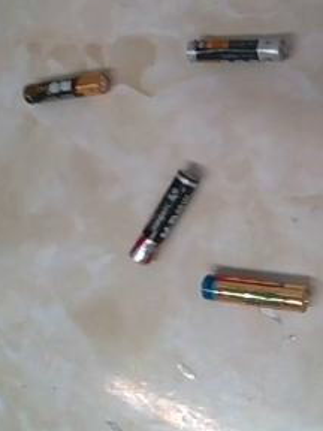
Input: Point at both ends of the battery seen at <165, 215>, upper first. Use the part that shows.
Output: <193, 170> and <137, 262>
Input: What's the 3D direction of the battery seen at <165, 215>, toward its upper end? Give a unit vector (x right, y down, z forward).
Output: x=0.49, y=-0.81, z=-0.33
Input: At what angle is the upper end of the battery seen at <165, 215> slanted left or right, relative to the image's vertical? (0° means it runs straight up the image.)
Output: right by 31 deg
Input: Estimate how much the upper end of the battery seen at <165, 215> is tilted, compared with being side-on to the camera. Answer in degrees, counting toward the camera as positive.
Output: 19
